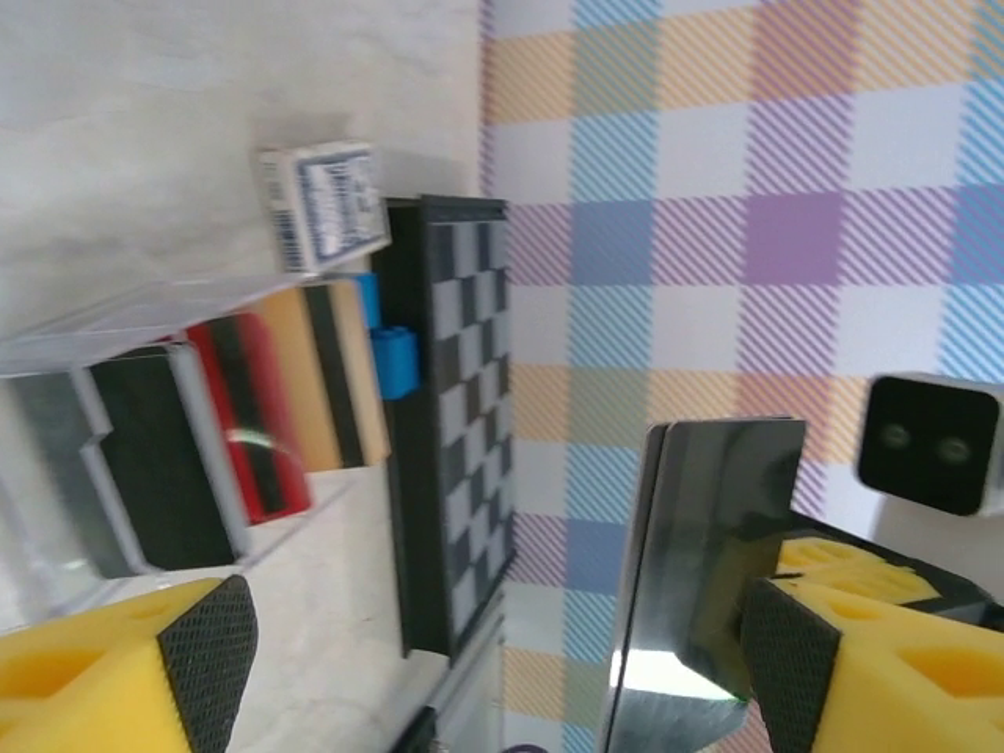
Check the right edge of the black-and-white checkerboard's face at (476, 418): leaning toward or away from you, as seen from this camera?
Away from me
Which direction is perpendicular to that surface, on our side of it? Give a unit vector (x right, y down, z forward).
[0.95, 0.04, -0.31]
